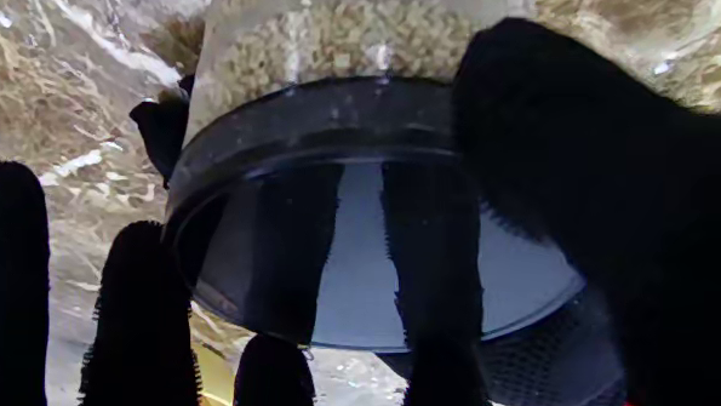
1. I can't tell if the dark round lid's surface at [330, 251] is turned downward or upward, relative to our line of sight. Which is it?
Downward
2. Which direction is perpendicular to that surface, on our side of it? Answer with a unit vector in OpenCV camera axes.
x=-0.04, y=0.78, z=-0.63
